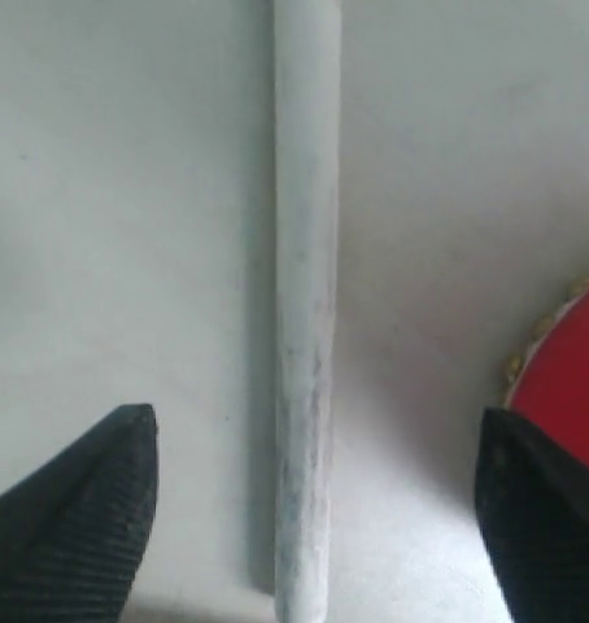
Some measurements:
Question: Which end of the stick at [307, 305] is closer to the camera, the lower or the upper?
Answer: Upper.

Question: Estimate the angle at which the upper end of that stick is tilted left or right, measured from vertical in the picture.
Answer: Right by 1 degree.

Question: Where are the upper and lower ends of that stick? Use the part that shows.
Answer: [312, 0] and [301, 622]

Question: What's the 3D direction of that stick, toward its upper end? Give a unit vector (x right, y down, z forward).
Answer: x=0.01, y=-0.97, z=-0.22

